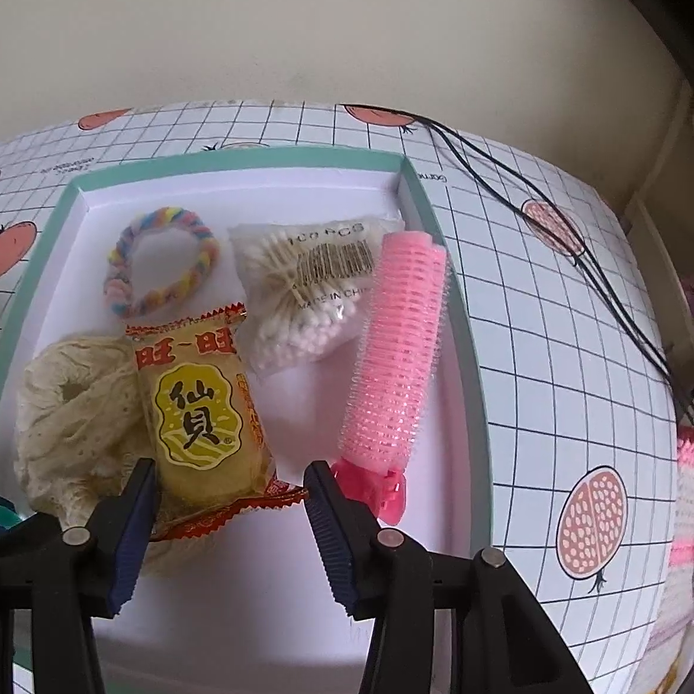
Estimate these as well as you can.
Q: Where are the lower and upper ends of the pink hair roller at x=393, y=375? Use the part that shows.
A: x=355, y=517 and x=413, y=230
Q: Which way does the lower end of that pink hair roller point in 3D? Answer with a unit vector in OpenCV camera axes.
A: x=-0.20, y=0.97, z=-0.12
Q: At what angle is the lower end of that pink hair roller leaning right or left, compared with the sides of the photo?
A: 11 degrees left
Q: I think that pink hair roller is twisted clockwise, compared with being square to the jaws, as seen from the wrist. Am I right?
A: yes
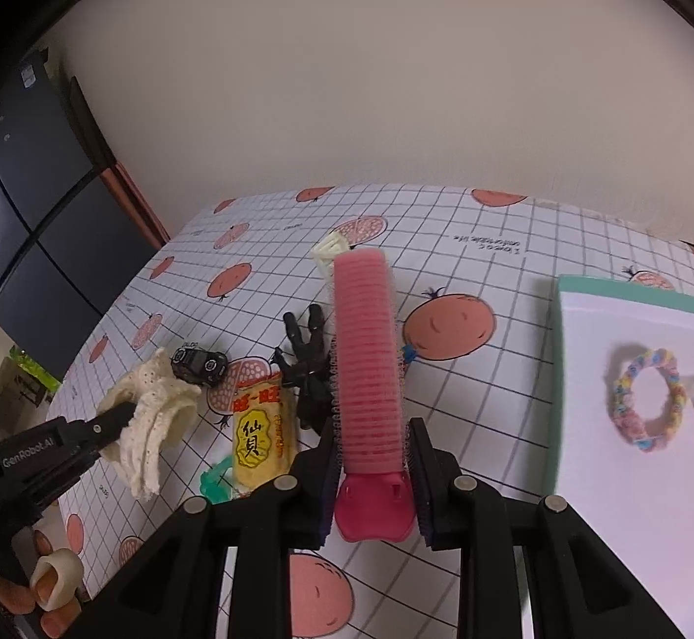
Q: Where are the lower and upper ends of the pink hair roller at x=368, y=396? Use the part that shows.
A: x=376, y=543 and x=360, y=248
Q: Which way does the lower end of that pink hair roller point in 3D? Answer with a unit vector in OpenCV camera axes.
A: x=0.04, y=0.96, z=-0.27
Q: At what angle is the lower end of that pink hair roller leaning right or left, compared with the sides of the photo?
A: 3 degrees right
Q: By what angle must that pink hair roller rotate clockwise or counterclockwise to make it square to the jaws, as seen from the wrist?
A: turn it 4 degrees clockwise
